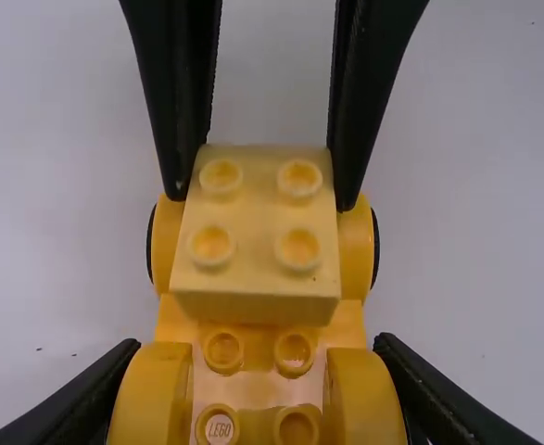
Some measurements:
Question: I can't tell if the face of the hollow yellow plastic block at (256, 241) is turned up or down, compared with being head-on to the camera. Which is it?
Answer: up

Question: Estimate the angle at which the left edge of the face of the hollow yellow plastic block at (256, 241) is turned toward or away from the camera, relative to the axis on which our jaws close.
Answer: away from the camera by 1°

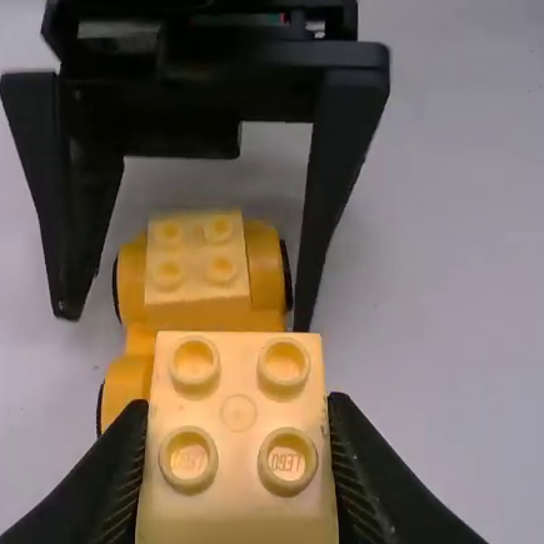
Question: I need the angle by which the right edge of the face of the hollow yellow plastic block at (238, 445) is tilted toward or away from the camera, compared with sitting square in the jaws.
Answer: toward the camera by 1°

